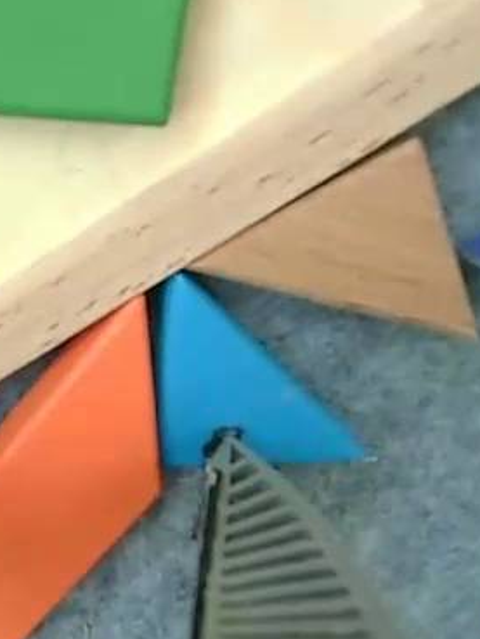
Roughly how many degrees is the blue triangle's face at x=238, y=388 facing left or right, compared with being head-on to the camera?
21 degrees right
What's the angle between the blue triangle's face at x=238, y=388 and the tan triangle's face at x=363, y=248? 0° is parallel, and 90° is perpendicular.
1 degree
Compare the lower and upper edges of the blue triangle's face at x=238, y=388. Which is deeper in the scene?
The lower edge
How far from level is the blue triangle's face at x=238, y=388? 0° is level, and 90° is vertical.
2 degrees
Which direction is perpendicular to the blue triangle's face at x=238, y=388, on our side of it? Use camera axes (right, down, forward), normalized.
x=0.33, y=0.39, z=-0.86
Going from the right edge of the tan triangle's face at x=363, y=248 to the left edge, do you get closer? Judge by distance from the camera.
Yes
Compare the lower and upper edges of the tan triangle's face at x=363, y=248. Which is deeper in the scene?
The lower edge
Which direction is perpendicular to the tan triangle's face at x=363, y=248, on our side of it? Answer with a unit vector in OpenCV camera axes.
x=0.32, y=0.41, z=-0.85
